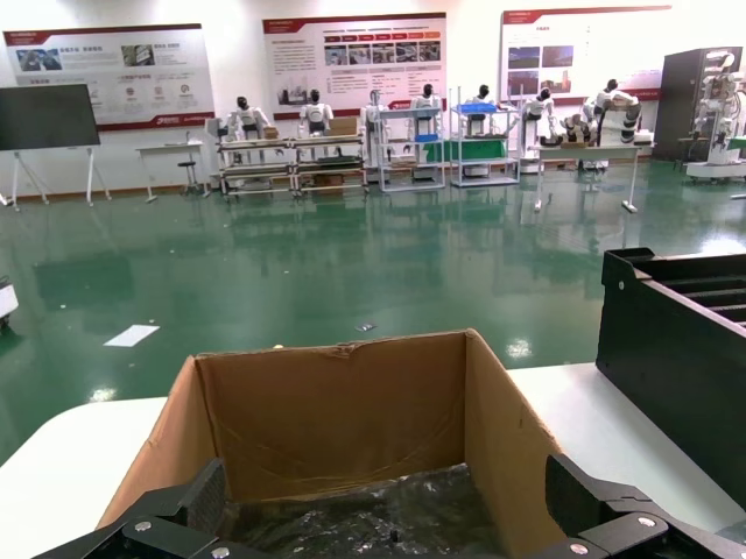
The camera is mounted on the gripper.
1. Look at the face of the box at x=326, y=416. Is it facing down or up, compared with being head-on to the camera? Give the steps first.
Normal (right, down, forward): x=0.09, y=0.30, z=-0.95
Result: down
